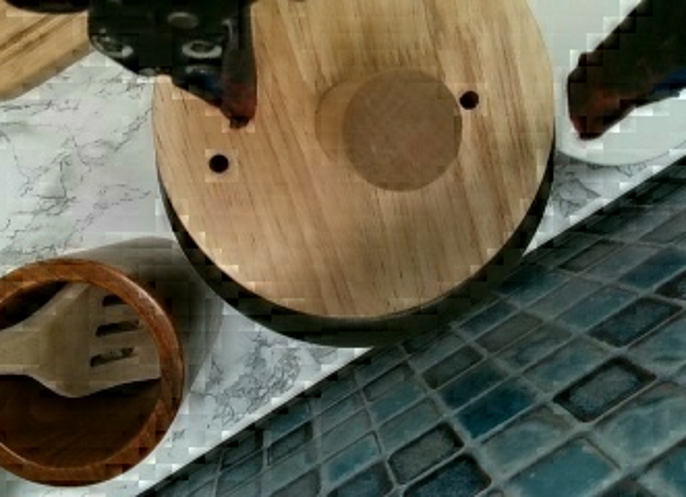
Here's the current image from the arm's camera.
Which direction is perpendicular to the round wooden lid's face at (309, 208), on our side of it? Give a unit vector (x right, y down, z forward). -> (0.13, 0.17, -0.98)
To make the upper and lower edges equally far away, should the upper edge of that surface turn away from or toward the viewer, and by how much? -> Turn it 6° away from the viewer
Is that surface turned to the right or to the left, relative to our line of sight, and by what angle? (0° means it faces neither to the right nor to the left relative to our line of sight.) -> 5° to the right
